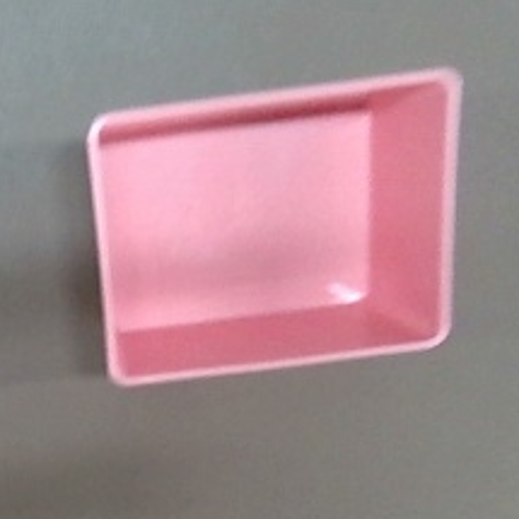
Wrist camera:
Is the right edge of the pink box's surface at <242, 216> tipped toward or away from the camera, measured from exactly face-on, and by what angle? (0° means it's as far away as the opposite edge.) away from the camera by 14°
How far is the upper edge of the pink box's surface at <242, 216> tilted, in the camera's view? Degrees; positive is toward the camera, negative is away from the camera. 6
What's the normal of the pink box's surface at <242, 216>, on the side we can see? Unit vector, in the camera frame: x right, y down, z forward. [0.26, 0.14, -0.95]
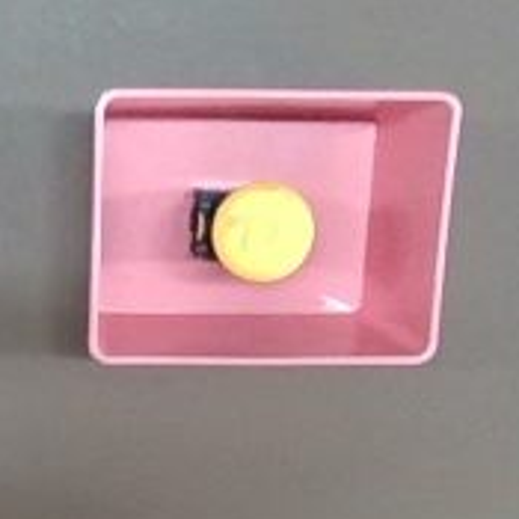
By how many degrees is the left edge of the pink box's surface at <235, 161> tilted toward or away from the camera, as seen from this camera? toward the camera by 14°
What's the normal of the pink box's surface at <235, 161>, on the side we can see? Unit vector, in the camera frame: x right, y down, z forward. [0.26, 0.14, -0.96]
